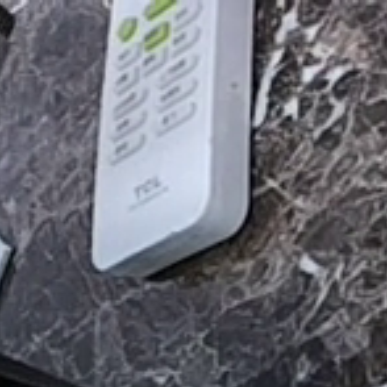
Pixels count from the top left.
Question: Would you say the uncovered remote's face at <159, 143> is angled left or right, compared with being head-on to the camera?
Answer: left

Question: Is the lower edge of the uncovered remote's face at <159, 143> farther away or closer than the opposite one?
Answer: closer

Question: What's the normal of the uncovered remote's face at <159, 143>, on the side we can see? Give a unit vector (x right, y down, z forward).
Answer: x=-0.77, y=-0.27, z=-0.58

